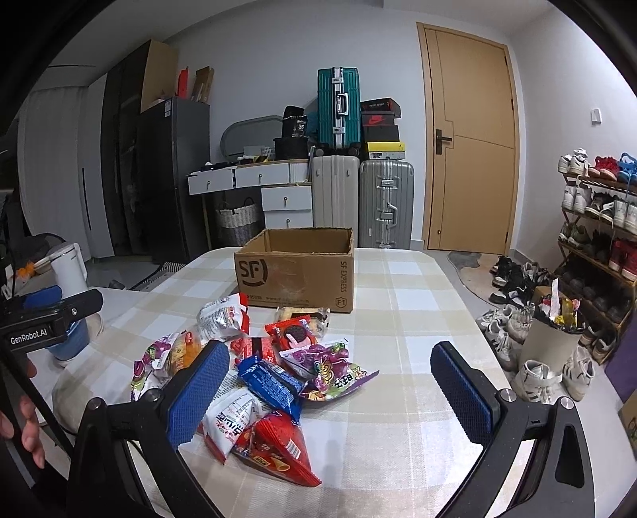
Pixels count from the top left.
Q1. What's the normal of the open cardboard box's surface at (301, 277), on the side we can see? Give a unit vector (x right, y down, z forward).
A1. x=-0.17, y=0.37, z=-0.91

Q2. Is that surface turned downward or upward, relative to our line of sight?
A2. downward

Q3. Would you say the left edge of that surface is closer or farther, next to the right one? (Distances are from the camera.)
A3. farther

